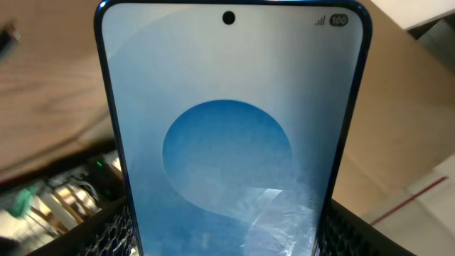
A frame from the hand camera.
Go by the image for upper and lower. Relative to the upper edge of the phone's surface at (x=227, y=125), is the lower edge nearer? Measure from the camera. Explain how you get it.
Normal (right, down, forward): (-0.04, 0.37, -0.93)
Result: Nope.
